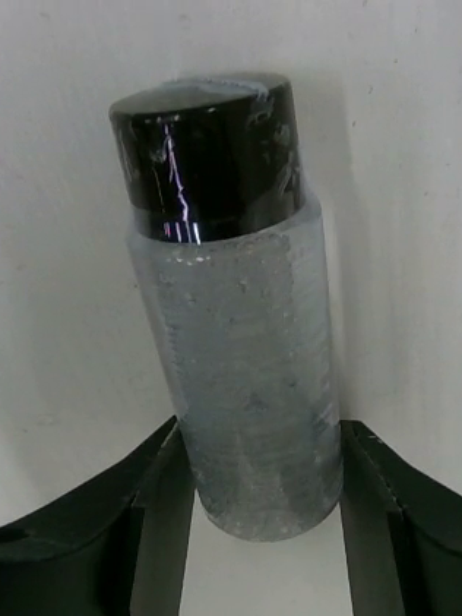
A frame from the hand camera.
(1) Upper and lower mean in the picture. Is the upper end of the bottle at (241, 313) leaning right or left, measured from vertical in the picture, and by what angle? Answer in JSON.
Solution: {"direction": "left", "degrees": 10}
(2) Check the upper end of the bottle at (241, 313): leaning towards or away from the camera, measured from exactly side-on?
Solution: towards
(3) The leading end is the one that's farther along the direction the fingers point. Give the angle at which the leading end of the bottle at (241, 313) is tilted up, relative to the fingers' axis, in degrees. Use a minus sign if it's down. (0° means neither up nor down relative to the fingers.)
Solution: 70
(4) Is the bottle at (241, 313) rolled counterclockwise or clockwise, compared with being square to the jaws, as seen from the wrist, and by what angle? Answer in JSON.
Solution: {"direction": "counterclockwise", "degrees": 8}
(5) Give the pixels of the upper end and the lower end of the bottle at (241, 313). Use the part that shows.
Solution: (199, 76) and (281, 539)
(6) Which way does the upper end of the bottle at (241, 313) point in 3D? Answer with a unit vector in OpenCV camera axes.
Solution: [-0.16, -0.90, -0.40]
